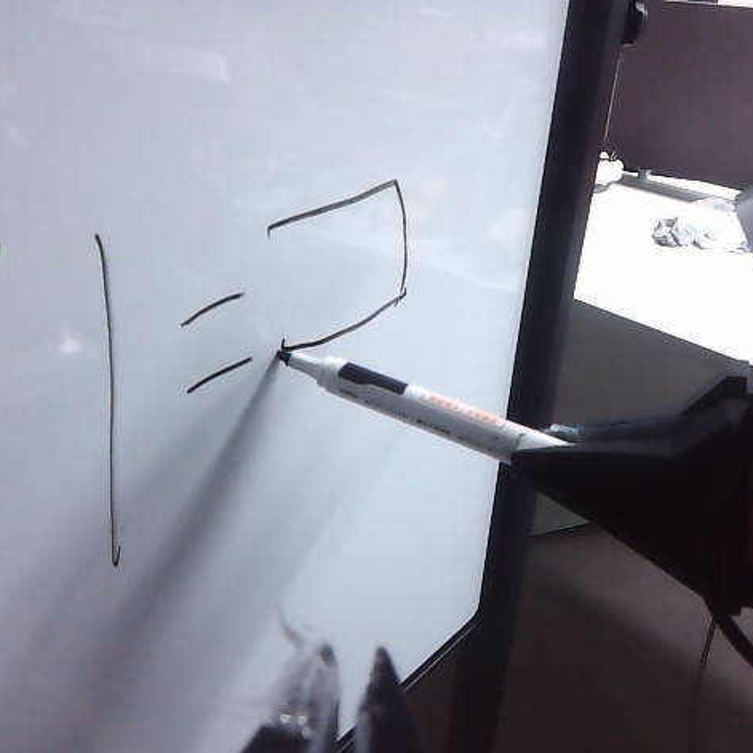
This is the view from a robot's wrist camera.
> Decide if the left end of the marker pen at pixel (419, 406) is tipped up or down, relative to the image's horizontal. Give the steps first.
Ends: left (278, 351); right (561, 462)
Result: Up.
